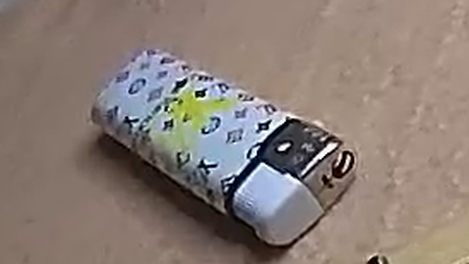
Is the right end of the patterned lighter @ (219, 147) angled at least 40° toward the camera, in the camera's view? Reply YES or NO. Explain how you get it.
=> Ends: right (331, 215); left (107, 80)
Axis, left to right (right, down, forward): (0.51, 0.31, -0.80)
Result: YES
